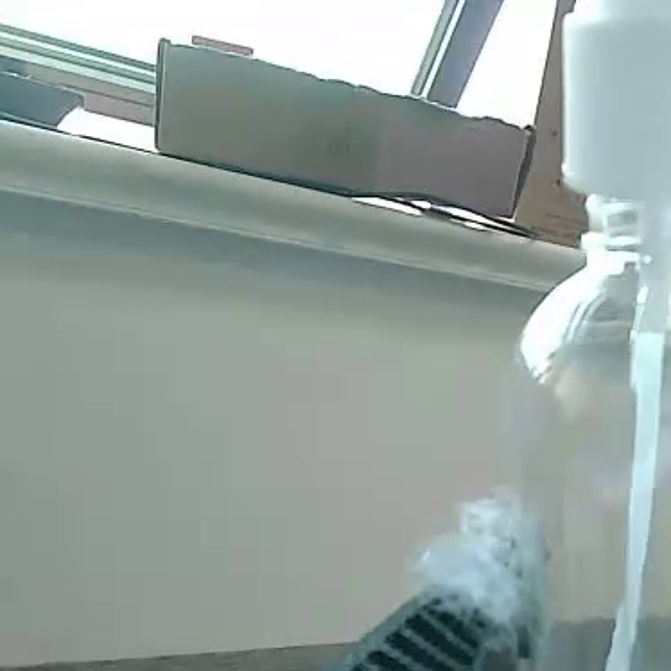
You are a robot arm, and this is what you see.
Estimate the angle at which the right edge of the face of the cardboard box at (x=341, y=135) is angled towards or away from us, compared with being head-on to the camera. 5 deg away
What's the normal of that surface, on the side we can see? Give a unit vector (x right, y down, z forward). x=0.08, y=0.21, z=-0.97
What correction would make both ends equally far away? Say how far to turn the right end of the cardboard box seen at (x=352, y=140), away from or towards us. turn it 6 deg towards us
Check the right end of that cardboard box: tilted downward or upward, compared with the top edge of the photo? down
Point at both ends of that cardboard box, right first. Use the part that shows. (x=525, y=177) and (x=155, y=98)
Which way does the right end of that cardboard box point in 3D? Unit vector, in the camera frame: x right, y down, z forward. x=0.99, y=0.11, z=0.10
